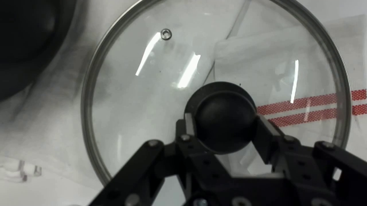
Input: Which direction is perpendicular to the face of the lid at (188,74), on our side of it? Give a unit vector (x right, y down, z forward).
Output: [0.02, 0.06, -1.00]
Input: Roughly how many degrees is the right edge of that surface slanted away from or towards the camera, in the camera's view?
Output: 2° away from the camera
